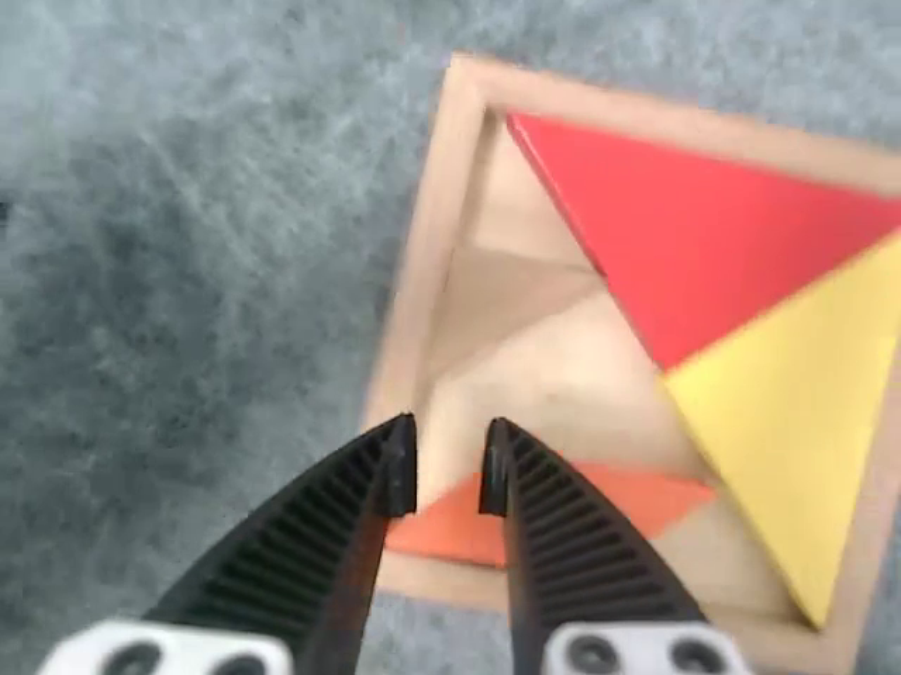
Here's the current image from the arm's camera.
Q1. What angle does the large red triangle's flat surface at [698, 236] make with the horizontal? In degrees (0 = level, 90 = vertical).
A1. 1 deg

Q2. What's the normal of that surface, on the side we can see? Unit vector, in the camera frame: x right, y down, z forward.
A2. [0.03, 0.02, -1.00]

